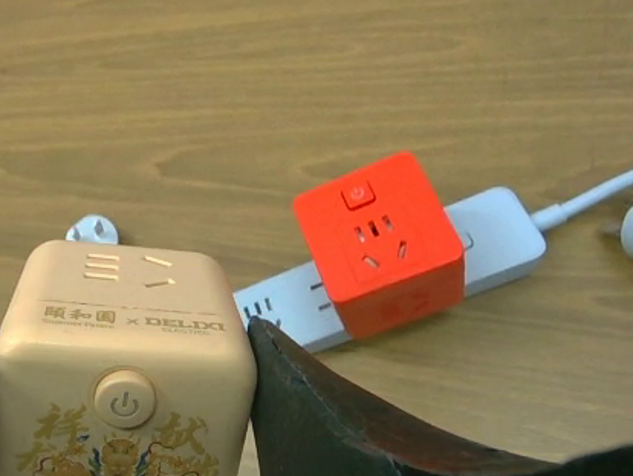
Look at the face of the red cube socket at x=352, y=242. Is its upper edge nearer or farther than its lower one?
farther
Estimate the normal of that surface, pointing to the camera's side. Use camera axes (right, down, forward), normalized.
(-0.19, -0.40, -0.90)
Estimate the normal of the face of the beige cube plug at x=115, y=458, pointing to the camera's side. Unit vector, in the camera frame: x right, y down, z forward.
(0.28, 0.36, -0.89)
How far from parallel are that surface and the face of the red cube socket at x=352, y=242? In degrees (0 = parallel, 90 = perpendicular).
53°
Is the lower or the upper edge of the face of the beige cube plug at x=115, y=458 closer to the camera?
upper
